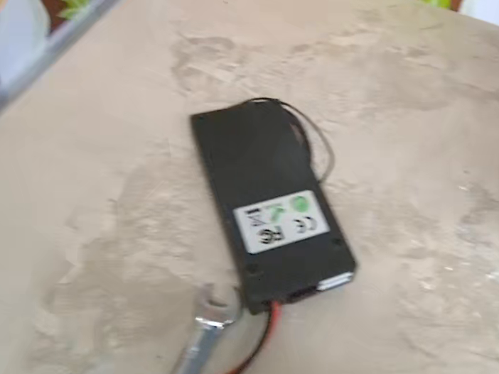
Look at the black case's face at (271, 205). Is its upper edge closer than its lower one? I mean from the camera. Nope
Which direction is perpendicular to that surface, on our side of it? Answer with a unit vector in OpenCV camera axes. x=0.04, y=-0.61, z=-0.79
